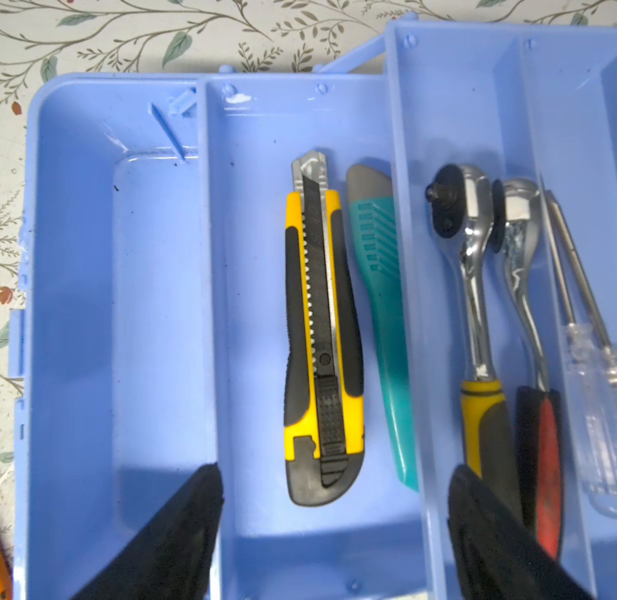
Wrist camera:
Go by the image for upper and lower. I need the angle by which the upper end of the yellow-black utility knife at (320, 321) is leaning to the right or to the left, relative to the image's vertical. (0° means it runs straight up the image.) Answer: left by 4°
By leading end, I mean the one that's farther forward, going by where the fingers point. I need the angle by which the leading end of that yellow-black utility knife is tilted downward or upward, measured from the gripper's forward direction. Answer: up by 54°
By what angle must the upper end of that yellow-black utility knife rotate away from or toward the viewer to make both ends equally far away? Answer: turn it toward the viewer by 6°
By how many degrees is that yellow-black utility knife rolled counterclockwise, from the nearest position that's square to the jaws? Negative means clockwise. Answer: 6
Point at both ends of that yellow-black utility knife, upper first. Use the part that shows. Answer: (308, 151) and (334, 504)
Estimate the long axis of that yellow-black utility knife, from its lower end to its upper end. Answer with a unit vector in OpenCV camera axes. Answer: (-0.07, -0.99, 0.15)
